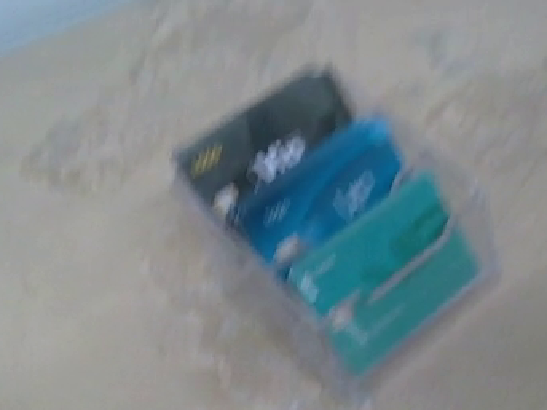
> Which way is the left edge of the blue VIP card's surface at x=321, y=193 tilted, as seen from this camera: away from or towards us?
Towards
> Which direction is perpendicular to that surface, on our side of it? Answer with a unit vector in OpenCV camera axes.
x=0.28, y=-0.23, z=-0.93
